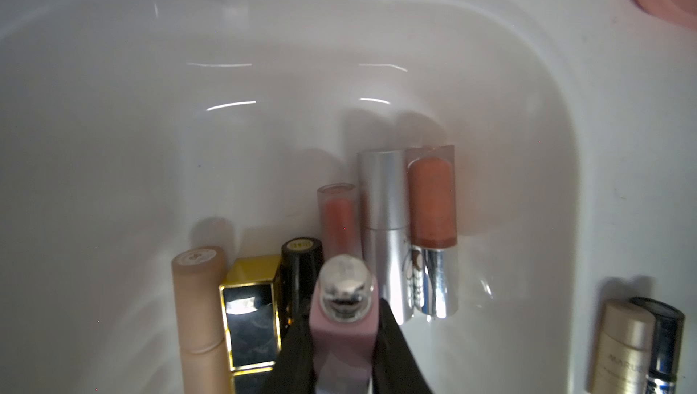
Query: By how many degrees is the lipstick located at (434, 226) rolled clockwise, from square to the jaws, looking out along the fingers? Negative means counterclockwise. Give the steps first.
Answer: Ends: upper (431, 146); lower (436, 317)
Axis, lower to upper (right, down, forward): x=-0.06, y=-0.98, z=-0.19
Fingers: x=-0.02, y=-0.54, z=0.84
Result: -4
